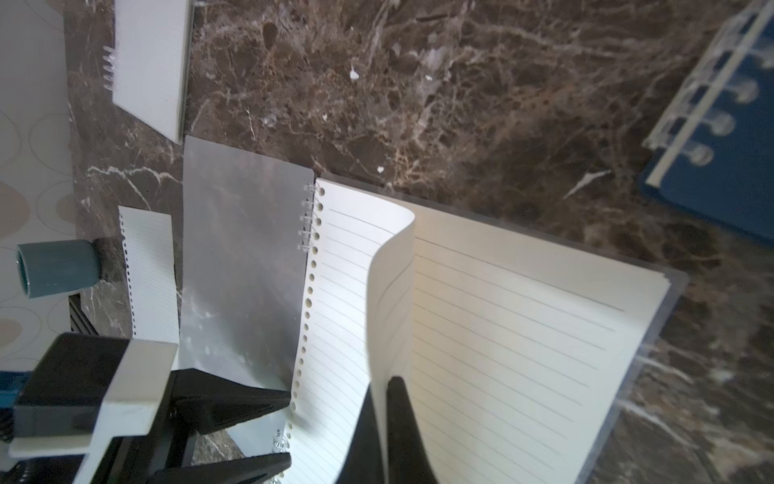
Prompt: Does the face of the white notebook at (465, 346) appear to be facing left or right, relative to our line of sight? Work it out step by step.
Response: Normal (right, down, forward): x=-0.49, y=0.12, z=-0.86
Result: Left

